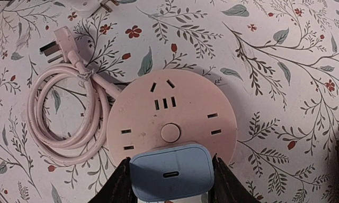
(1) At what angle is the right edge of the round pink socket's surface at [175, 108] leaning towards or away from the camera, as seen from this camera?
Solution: 1 deg towards
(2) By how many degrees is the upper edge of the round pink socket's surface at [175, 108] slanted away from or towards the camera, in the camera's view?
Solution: 7 deg away
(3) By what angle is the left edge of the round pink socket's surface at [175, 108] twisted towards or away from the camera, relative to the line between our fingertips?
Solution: 2 deg away
